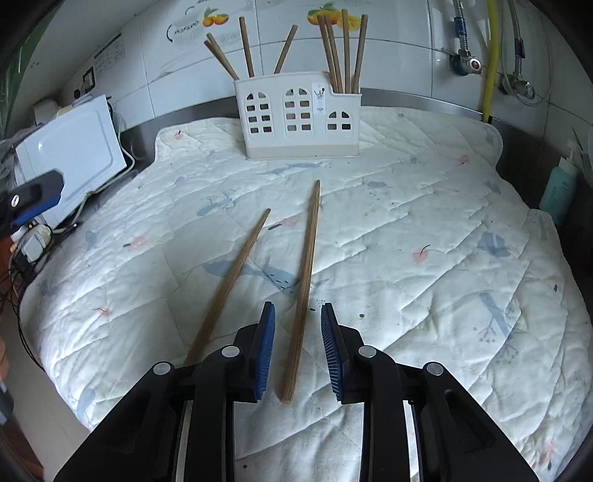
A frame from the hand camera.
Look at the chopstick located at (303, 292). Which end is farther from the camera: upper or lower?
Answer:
Upper
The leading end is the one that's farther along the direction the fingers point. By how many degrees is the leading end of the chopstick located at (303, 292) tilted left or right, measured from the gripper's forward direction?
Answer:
Right by 8 degrees
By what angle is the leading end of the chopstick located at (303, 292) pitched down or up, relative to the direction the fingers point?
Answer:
Up by 30 degrees
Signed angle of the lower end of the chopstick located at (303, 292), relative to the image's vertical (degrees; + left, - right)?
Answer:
8
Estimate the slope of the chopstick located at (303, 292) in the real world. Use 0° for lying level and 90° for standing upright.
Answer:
0 degrees
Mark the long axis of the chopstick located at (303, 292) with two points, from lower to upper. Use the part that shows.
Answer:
(287, 403) and (317, 179)
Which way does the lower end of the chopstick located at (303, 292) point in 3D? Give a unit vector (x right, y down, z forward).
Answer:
(-0.13, 0.66, -0.74)
